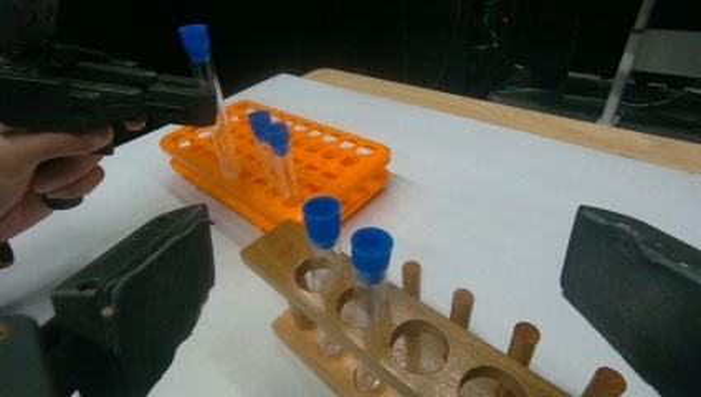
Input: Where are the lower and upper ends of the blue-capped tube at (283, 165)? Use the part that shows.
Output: (293, 206) and (274, 122)
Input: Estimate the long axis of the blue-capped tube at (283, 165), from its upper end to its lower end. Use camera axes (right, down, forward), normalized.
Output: [0.04, 0.72, 0.70]
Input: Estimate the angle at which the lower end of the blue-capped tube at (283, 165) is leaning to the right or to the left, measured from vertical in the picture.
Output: 12° to the right.
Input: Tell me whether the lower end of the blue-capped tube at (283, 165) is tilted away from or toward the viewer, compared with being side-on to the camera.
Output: Away from the viewer.
